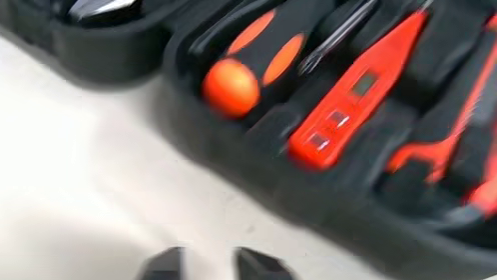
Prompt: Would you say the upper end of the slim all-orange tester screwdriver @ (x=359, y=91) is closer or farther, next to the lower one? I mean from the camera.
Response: farther

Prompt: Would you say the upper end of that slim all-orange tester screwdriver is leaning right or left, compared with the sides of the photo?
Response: right

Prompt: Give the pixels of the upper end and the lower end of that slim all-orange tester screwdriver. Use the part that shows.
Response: (x=431, y=3) and (x=302, y=161)

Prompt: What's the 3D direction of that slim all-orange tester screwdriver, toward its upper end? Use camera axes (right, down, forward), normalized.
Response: x=0.52, y=-0.55, z=0.66

